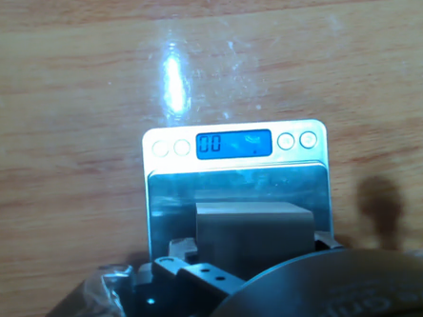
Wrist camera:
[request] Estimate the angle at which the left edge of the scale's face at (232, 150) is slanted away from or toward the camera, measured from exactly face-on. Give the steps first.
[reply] Normal (right, down, forward): [0.07, -0.08, -0.99]
Result: toward by 7°
